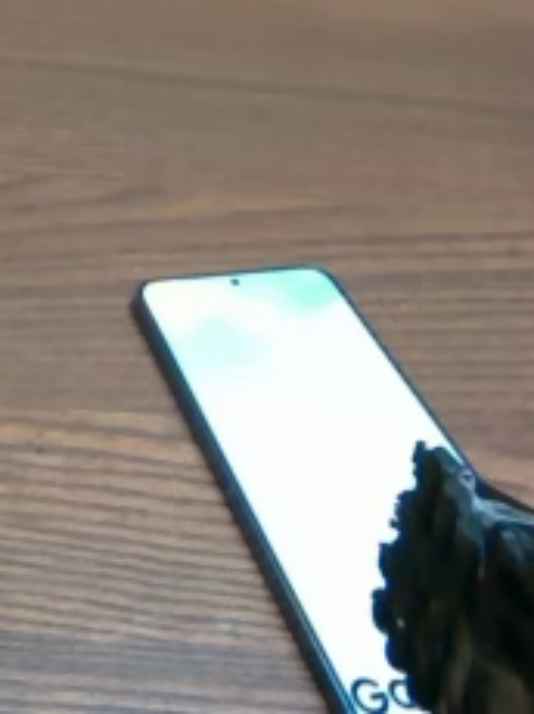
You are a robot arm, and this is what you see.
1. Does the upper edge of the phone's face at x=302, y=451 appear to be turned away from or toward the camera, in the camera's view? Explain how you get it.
Normal (right, down, forward): x=0.28, y=-0.67, z=-0.69
Result: away
